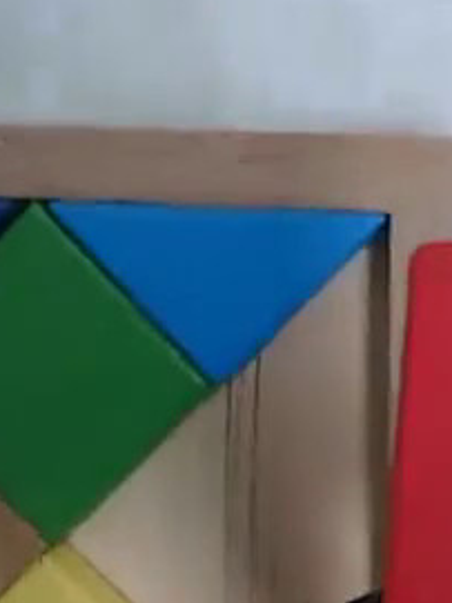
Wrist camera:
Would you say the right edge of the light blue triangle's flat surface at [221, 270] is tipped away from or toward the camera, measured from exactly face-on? Toward the camera
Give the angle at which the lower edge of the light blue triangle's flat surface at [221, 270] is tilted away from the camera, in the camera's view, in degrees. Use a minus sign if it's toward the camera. 4
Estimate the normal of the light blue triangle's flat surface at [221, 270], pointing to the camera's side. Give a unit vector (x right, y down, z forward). (-0.24, 0.09, -0.97)
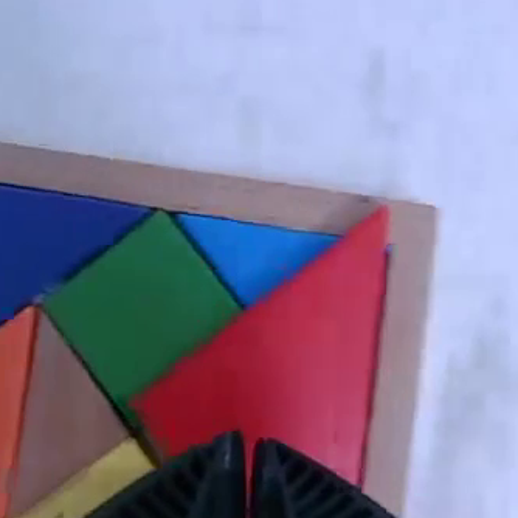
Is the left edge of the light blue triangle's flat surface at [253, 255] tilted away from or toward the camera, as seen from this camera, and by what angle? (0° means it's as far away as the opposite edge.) Away from the camera by 4 deg
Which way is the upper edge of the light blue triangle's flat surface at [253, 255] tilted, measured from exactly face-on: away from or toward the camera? Away from the camera
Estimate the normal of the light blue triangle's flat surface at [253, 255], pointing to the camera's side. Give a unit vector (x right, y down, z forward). (-0.05, -0.19, -0.98)
